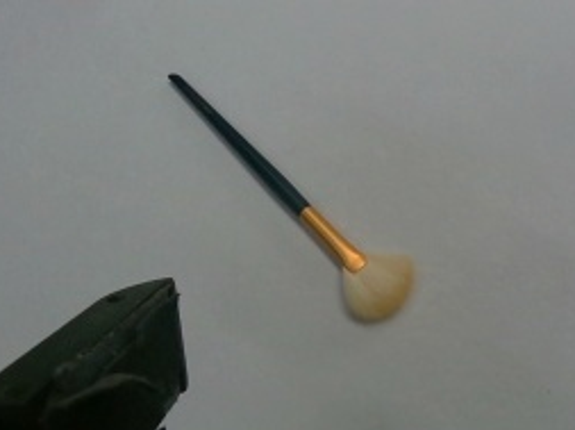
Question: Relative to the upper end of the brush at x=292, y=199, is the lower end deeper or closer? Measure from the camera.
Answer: Closer.

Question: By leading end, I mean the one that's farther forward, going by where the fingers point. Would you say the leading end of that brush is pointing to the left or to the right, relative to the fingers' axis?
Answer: To the left.

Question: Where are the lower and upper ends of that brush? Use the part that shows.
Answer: x=397, y=309 and x=171, y=73

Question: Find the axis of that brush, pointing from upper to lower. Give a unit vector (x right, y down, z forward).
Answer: (0.59, 0.63, -0.51)

